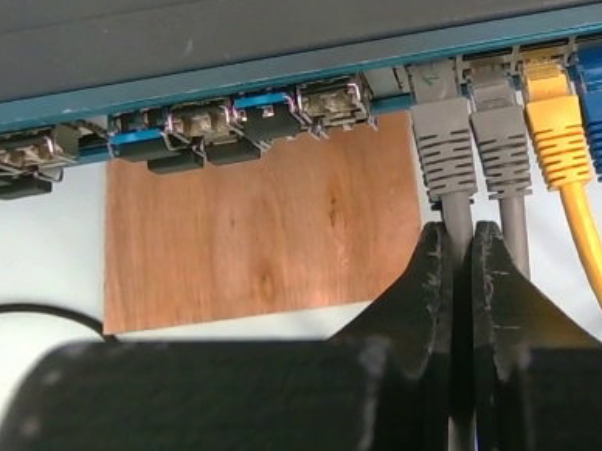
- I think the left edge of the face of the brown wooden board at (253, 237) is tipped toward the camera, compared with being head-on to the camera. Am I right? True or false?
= false
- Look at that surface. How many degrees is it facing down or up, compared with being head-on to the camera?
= up by 6 deg
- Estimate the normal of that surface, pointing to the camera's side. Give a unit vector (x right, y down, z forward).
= x=-0.25, y=-0.12, z=-0.96
